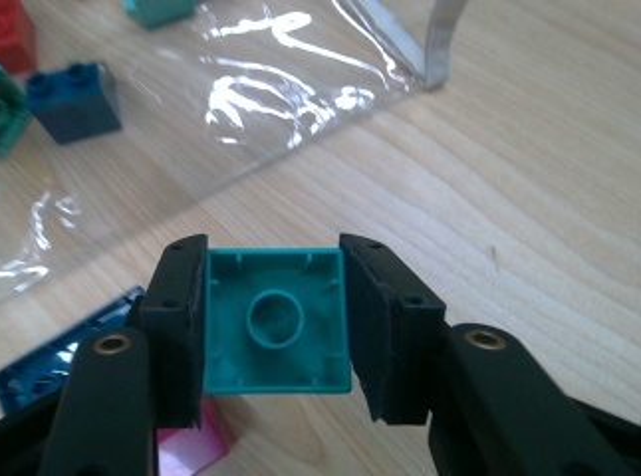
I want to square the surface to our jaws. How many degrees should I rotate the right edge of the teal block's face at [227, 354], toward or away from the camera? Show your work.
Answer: Normal (right, down, forward): x=0.17, y=-0.28, z=-0.94
Line between the fingertips: x=0.98, y=0.01, z=0.20
Result: turn it away from the camera by 1°
